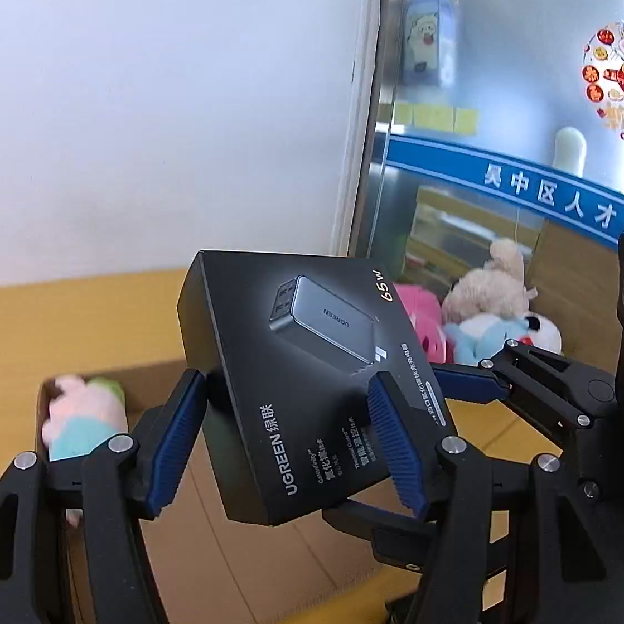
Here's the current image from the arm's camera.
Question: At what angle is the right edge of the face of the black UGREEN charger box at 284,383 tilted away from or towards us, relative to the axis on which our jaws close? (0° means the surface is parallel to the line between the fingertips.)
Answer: 23° away from us

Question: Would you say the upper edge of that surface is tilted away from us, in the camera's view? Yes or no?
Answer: yes

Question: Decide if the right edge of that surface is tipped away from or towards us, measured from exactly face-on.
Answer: away from us

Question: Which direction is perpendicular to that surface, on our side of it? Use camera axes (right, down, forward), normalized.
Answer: x=0.46, y=-0.45, z=-0.77

